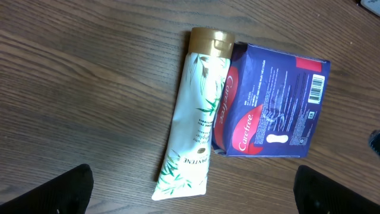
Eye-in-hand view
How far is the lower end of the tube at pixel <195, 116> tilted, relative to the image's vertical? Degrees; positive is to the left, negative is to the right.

13

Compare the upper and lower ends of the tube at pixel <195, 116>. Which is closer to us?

upper

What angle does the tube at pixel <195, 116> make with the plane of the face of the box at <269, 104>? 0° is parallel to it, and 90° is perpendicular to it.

7 deg

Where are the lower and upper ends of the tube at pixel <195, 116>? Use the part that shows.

<174, 205> and <214, 29>

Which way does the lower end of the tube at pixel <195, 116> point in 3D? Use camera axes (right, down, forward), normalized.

(-0.20, 0.94, 0.27)

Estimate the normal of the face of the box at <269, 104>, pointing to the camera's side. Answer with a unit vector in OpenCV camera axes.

(0.23, 0.19, -0.96)

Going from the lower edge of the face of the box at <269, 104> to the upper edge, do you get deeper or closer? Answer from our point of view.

closer

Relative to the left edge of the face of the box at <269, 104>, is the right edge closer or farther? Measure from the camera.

farther

